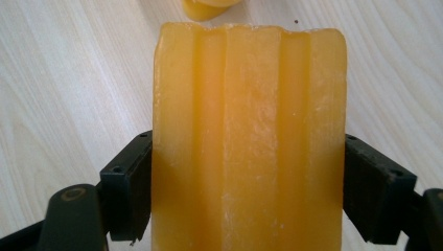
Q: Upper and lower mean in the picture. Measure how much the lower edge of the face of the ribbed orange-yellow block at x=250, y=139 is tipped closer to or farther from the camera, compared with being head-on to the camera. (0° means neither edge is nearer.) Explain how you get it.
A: Normal (right, down, forward): (0.00, 0.01, -1.00)
Result: farther from the camera by 4°
